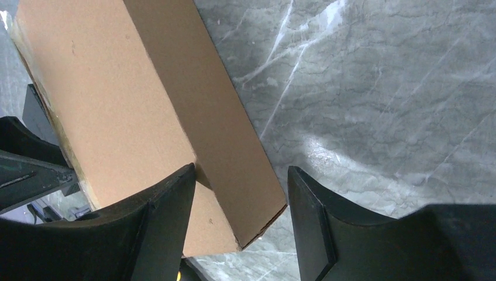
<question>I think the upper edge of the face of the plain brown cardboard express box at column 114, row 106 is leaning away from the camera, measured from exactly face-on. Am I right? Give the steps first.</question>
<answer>Normal (right, down, forward): x=-0.57, y=0.27, z=-0.78
Result: No</answer>
